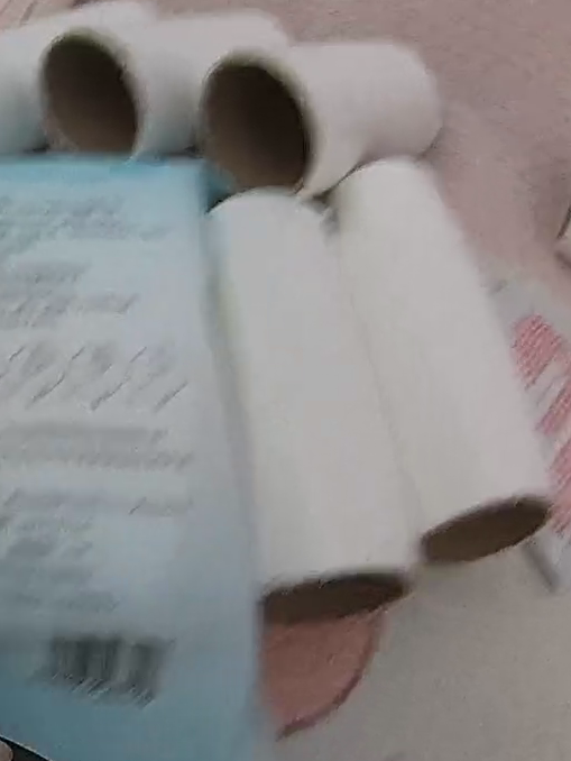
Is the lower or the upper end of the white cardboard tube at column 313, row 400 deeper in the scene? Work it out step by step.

Ends: upper column 254, row 190; lower column 341, row 616
Axis, lower to upper (right, down, forward): x=-0.18, y=-0.83, z=0.52
Result: upper

